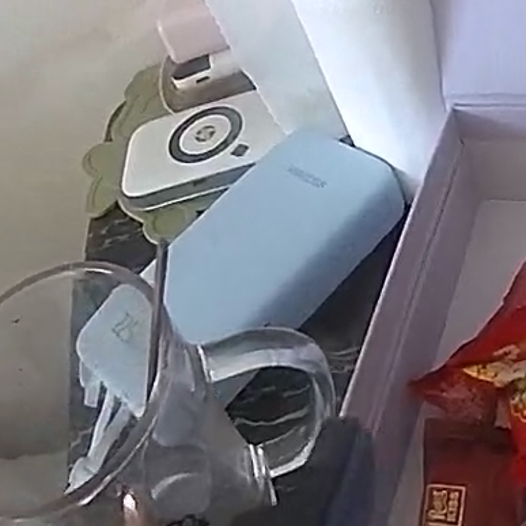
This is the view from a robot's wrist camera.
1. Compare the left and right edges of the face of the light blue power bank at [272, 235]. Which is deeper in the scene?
The left edge
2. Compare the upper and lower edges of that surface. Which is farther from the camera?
The upper edge
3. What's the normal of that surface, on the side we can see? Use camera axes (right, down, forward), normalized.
(-0.35, -0.61, -0.71)
